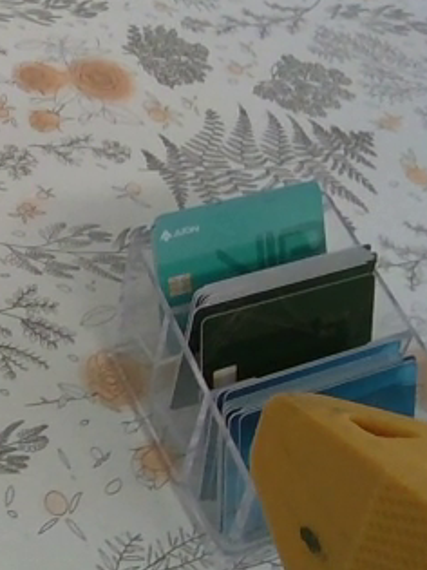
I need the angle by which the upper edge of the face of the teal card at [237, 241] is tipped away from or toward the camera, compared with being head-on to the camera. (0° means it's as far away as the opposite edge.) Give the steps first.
Normal (right, down, forward): (0.62, 0.09, -0.78)
Result: 3 degrees toward the camera.
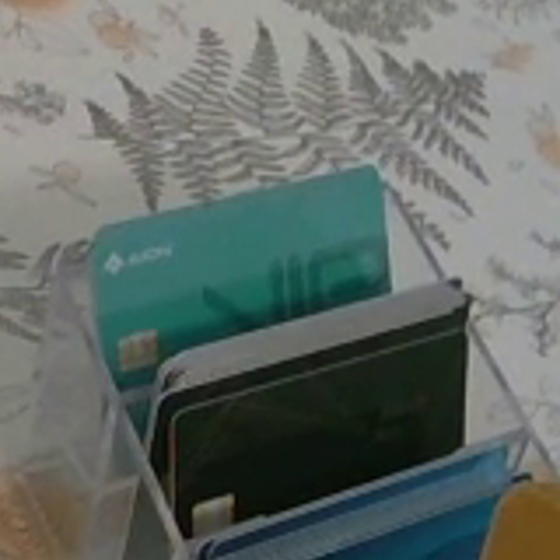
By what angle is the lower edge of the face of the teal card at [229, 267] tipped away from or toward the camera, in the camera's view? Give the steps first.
Normal (right, down, forward): (0.64, 0.06, -0.77)
Result: 4 degrees away from the camera.
